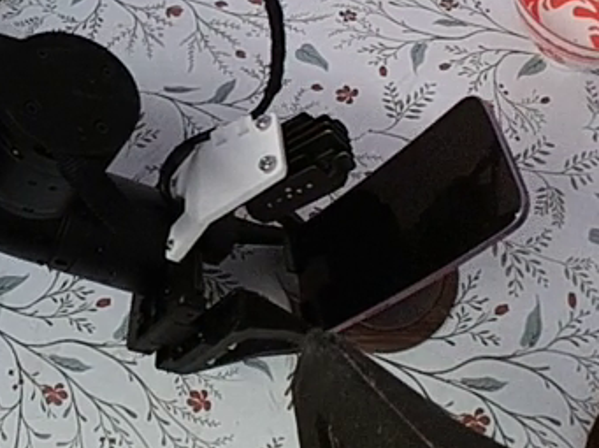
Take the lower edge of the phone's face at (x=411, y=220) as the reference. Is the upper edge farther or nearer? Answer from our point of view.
Farther
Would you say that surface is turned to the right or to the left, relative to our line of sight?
Left
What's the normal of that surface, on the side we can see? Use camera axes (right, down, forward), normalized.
[-0.76, -0.15, -0.63]
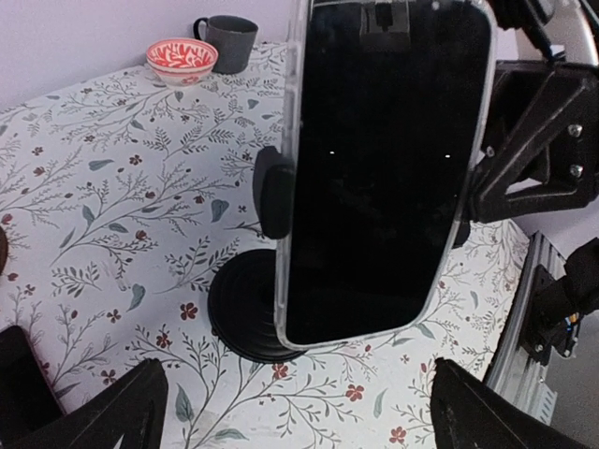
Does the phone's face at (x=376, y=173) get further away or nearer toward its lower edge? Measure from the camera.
Further away
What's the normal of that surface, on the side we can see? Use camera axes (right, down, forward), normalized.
[0.23, 0.48, -0.85]
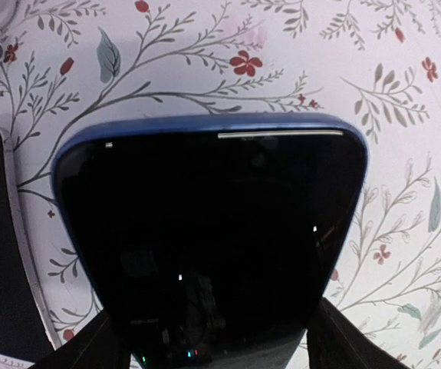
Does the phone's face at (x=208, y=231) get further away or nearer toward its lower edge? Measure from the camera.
Further away
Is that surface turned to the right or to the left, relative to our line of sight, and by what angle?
Right by 5 degrees
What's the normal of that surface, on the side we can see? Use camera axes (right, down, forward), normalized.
[0.11, 0.47, -0.88]
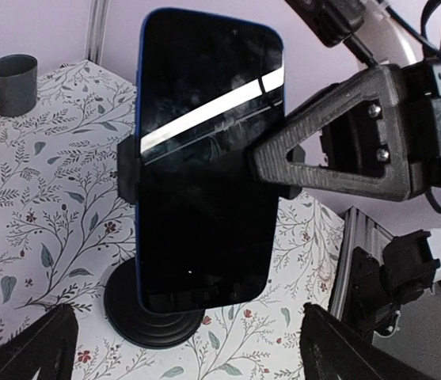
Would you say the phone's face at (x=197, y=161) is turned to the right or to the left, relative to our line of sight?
Right
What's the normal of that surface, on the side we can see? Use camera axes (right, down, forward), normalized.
[0.35, 0.20, -0.91]
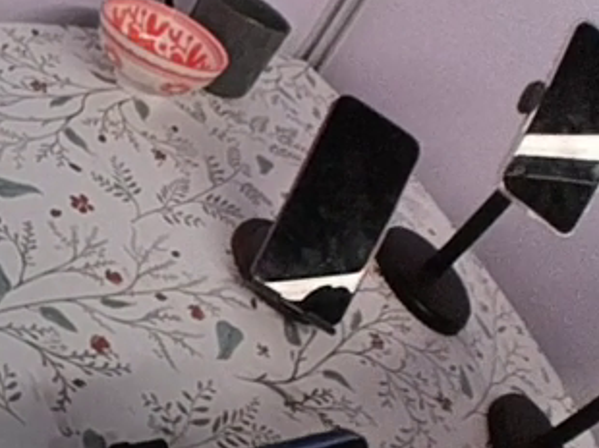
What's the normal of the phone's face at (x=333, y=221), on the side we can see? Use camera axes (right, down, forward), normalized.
[0.29, -0.07, -0.95]
